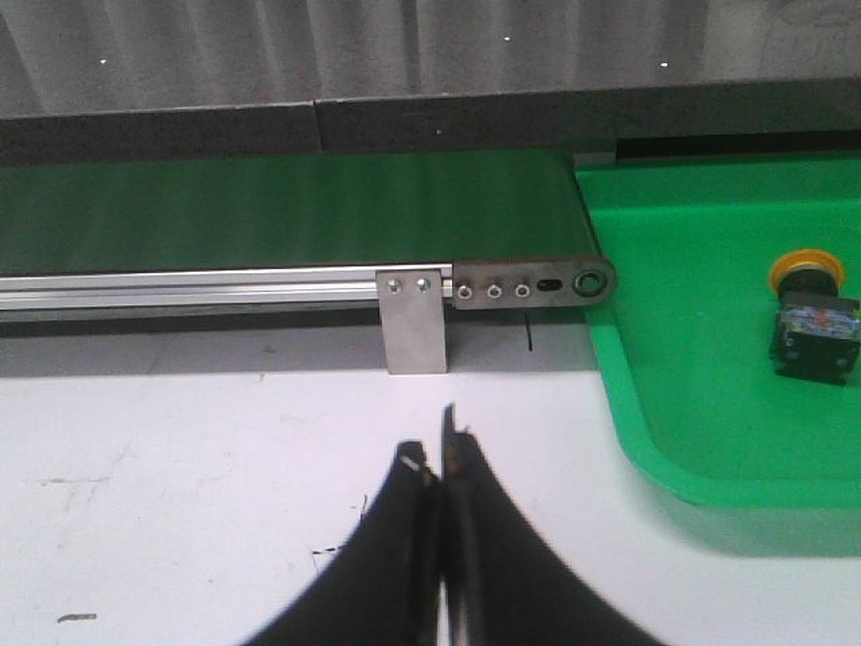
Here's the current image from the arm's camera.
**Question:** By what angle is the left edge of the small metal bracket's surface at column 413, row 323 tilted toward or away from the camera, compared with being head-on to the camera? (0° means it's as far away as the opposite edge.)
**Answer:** away from the camera by 4°

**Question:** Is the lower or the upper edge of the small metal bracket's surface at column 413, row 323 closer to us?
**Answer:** the upper edge

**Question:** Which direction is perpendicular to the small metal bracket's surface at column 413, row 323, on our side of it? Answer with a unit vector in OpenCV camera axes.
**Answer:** x=-0.03, y=0.59, z=-0.81

